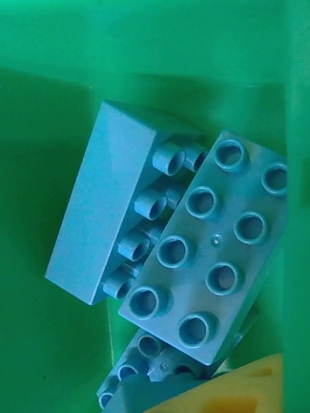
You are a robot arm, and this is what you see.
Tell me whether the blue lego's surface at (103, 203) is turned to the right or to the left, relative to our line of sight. To the left.
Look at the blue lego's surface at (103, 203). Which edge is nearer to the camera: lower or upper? The upper edge.
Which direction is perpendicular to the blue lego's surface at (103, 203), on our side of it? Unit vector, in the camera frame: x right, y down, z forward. (-0.48, 0.13, -0.87)
